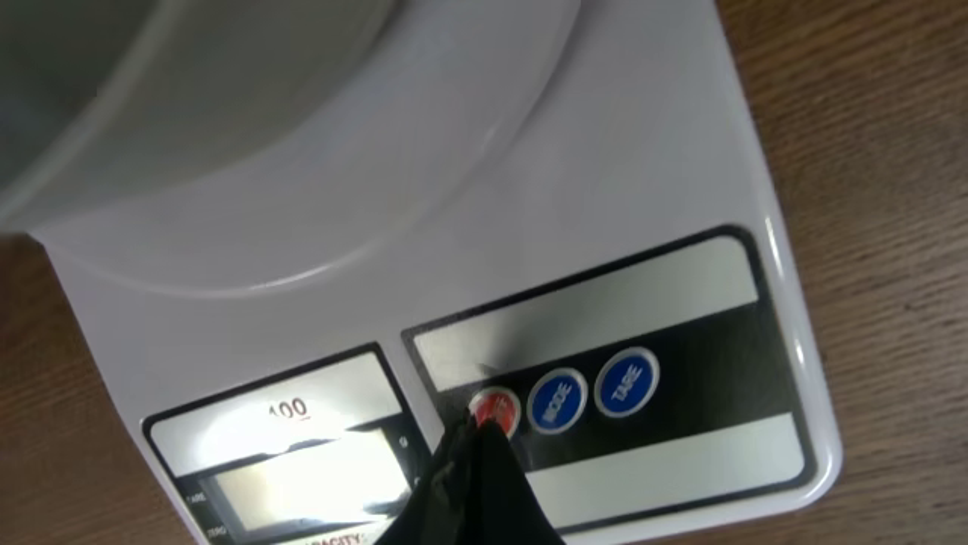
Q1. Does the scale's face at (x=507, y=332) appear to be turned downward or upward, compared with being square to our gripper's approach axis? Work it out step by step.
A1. Normal (right, down, forward): [-0.17, 0.23, -0.96]
Fingers: [0.01, -0.44, 0.90]
Result: upward

